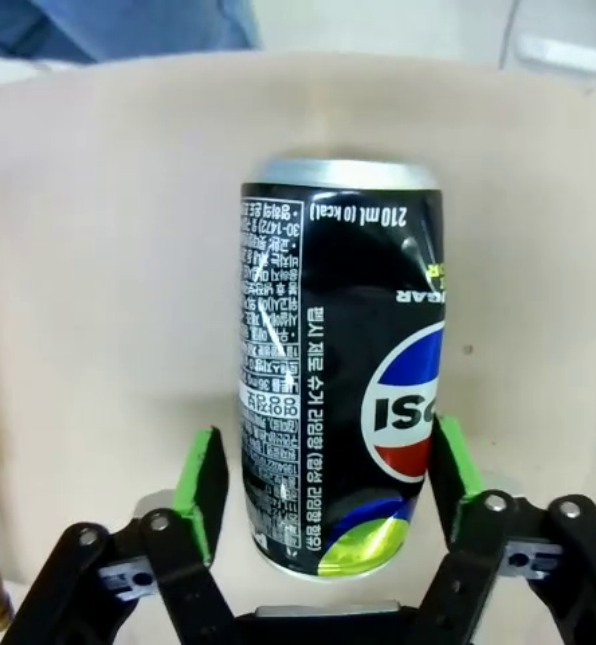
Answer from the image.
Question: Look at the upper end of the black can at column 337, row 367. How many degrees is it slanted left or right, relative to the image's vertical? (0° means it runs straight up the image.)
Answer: 4° right

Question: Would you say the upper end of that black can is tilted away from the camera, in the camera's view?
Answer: no

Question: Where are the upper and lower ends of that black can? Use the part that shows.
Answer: column 349, row 159 and column 322, row 576

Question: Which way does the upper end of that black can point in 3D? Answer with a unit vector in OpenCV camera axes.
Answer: [0.04, -0.97, -0.22]

